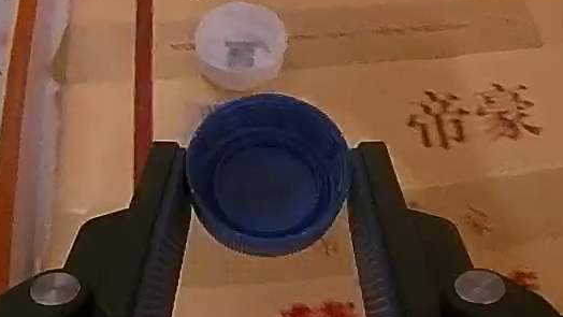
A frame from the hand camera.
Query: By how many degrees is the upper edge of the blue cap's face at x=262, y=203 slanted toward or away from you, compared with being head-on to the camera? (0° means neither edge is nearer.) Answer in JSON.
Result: {"direction": "away", "degrees": 18}
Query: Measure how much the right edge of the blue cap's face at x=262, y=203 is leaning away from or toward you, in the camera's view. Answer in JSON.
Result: {"direction": "toward", "degrees": 1}
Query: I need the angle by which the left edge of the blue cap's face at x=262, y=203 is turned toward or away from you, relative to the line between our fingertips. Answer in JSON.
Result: {"direction": "away", "degrees": 1}
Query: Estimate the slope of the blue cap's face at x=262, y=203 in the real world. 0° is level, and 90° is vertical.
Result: 5°
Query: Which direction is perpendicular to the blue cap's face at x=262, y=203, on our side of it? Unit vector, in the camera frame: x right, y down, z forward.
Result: [0.00, -0.37, -0.93]
